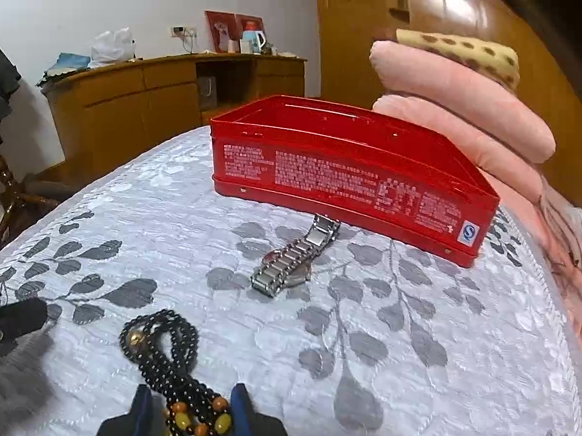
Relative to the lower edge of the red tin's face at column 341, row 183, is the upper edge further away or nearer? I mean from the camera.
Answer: Nearer
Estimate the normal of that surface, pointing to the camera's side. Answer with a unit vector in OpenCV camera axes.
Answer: x=-0.25, y=0.45, z=-0.86
